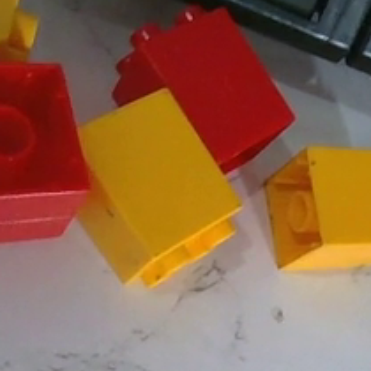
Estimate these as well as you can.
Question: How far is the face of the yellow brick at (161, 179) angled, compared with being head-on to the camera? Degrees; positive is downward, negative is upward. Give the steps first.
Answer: Normal (right, down, forward): x=0.30, y=-0.34, z=-0.89
Result: -21

